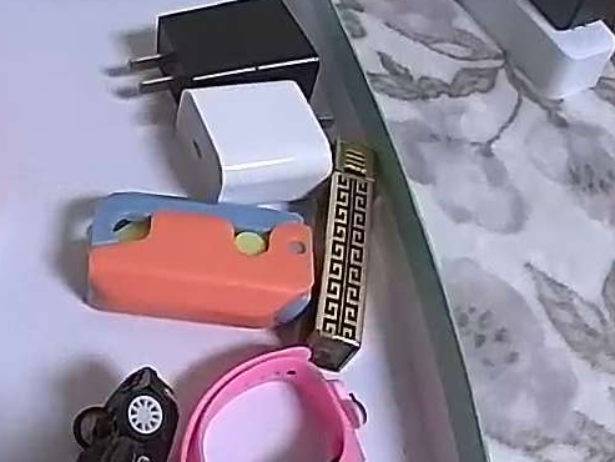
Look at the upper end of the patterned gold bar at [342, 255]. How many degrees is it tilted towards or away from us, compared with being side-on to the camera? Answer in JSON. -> {"direction": "away", "degrees": 37}
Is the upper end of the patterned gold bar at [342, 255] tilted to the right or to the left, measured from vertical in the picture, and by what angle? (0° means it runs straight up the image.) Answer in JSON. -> {"direction": "right", "degrees": 7}
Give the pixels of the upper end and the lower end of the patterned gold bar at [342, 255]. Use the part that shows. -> [353, 140] and [327, 369]
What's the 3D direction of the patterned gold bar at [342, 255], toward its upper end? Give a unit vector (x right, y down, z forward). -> (0.12, -0.79, 0.60)
